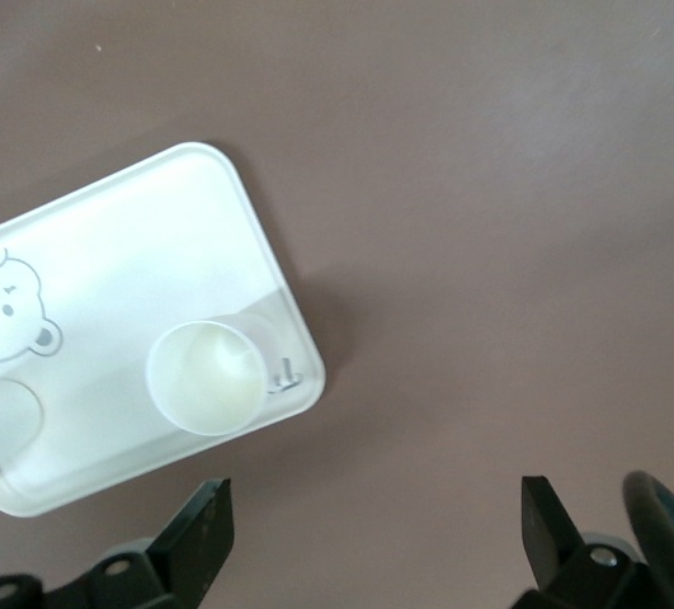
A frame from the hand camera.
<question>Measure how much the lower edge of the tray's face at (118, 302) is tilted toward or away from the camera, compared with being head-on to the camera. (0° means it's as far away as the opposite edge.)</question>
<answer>12 degrees away from the camera</answer>
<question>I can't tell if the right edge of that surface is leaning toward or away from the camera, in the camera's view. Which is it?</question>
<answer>Toward the camera</answer>
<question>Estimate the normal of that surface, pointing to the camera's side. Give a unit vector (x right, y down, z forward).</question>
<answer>(-0.17, 0.18, -0.97)</answer>
